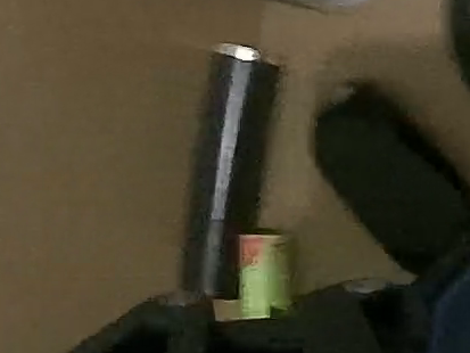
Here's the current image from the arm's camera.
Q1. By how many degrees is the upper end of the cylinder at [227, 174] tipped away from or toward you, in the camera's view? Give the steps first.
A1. Ends: upper [252, 48]; lower [207, 299]
Axis, lower to upper (right, down, forward): (0.20, -0.97, -0.11)
Result: 6° toward

